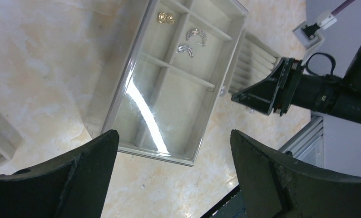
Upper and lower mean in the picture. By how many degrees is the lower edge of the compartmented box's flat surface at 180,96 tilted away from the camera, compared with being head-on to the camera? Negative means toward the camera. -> 6
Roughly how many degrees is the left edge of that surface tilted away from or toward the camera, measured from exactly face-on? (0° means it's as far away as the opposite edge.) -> 37 deg toward the camera
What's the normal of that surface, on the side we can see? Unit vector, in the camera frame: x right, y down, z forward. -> x=0.60, y=0.13, z=-0.79
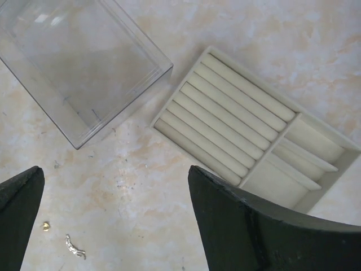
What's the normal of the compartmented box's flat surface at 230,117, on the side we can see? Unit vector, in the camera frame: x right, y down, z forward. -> x=-0.05, y=0.02, z=-1.00
